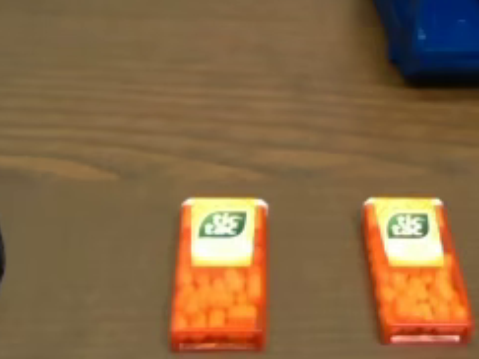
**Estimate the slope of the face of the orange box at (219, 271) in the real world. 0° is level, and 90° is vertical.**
6°

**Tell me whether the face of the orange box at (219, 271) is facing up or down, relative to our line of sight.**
up

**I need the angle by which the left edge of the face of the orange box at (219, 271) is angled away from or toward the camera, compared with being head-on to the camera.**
4° away

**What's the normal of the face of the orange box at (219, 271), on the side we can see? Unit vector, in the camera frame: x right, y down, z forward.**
x=-0.04, y=-0.60, z=-0.80

